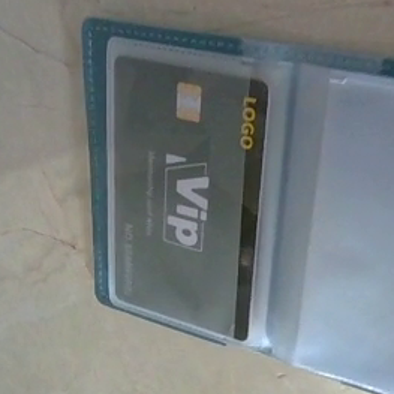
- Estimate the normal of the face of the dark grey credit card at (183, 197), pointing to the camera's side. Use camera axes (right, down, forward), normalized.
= x=-0.54, y=0.25, z=-0.80
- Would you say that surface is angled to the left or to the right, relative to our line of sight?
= To the left.
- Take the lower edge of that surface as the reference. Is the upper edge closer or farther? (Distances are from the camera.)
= Closer.
